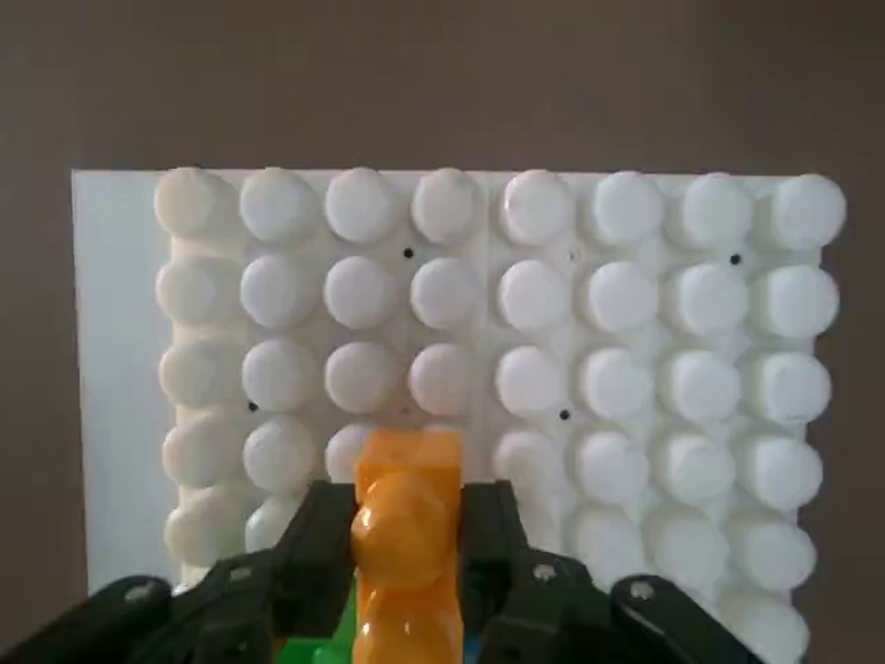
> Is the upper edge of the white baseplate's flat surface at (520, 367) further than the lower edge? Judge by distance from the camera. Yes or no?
No
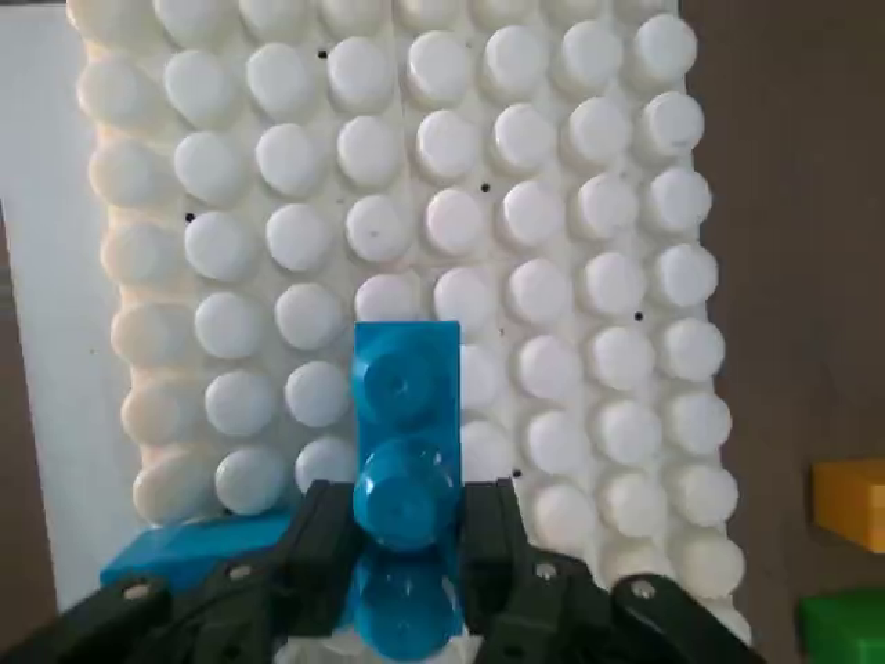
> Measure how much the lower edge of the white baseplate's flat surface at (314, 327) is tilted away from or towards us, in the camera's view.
0 degrees
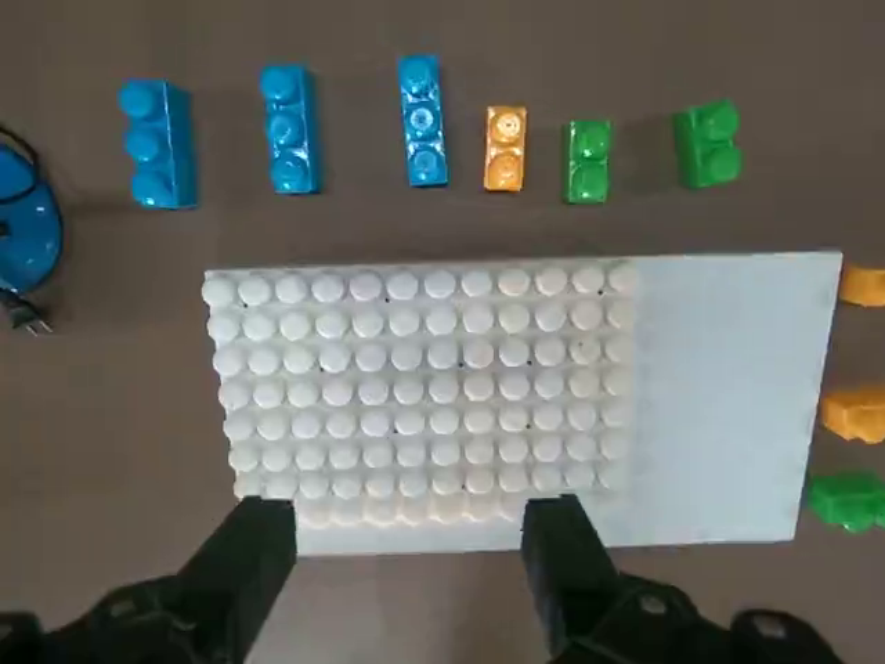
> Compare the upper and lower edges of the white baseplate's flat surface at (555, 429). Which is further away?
The lower edge
